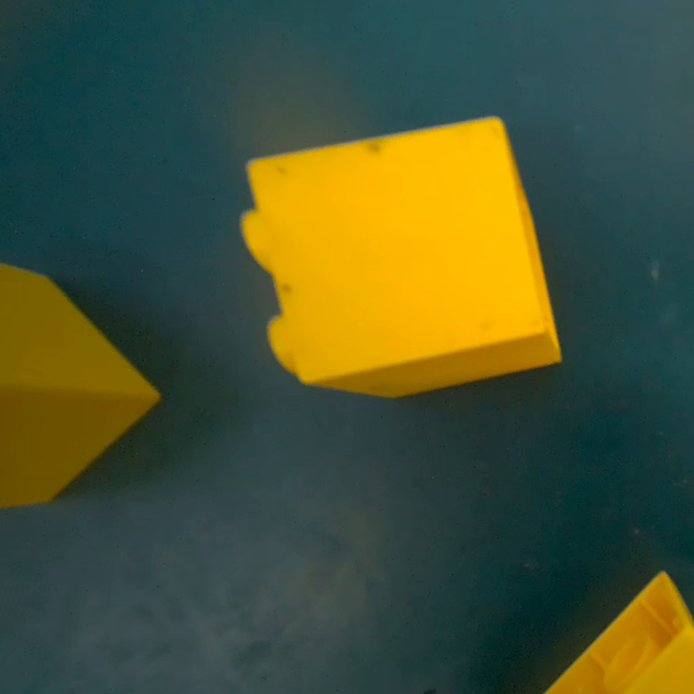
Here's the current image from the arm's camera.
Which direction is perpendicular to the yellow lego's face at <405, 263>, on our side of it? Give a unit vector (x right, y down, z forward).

[-0.44, -0.13, -0.89]

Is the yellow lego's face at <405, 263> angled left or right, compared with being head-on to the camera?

Left

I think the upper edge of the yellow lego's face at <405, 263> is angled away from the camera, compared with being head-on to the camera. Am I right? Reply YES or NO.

YES

